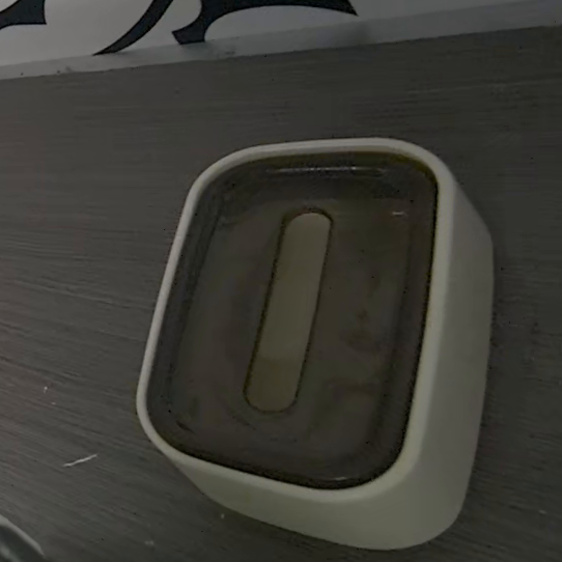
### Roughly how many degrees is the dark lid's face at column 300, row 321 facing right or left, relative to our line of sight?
left by 18°

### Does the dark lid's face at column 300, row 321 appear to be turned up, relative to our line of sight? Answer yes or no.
yes

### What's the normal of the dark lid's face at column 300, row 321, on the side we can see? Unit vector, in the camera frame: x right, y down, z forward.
(-0.30, -0.48, -0.82)

